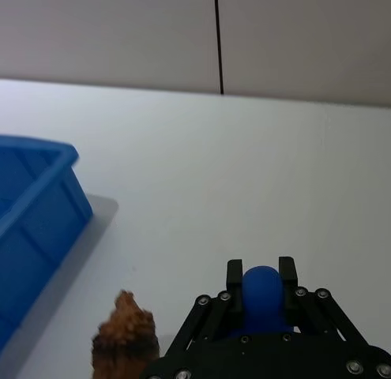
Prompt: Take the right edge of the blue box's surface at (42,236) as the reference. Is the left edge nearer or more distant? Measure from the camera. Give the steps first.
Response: Normal (right, down, forward): x=0.96, y=0.16, z=-0.22
Result: Nearer

